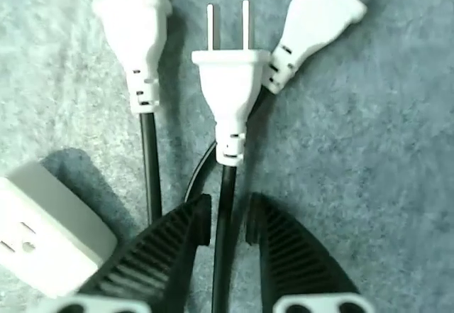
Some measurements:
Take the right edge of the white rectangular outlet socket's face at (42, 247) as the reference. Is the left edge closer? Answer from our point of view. No
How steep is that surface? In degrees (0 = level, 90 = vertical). 6°
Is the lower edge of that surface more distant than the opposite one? Yes
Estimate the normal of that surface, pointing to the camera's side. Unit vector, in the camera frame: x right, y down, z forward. (-0.07, 0.28, -0.96)
